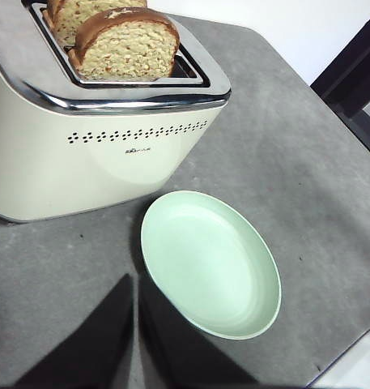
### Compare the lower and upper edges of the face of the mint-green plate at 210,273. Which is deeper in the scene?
upper

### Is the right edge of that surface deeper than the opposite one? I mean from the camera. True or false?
true

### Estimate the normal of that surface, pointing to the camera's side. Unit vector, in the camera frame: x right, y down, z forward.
(0.50, -0.59, -0.63)

